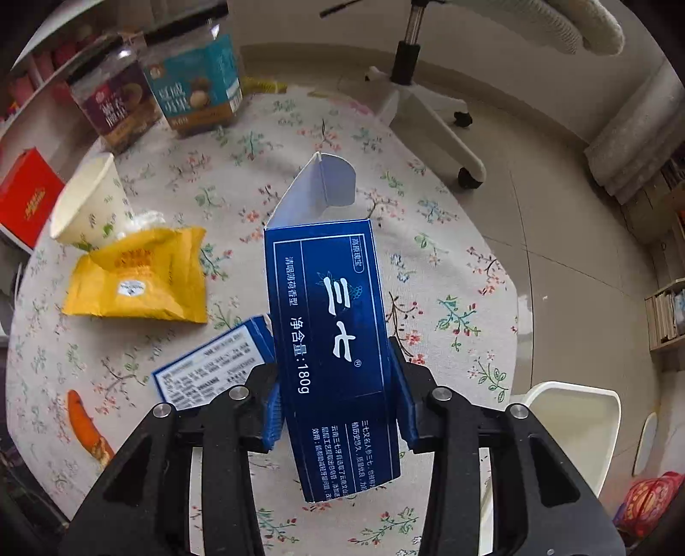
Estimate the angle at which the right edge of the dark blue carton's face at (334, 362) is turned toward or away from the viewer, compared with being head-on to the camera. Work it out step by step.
Normal (right, down, forward): (0.14, -0.14, -0.98)
Result: 7° away from the viewer
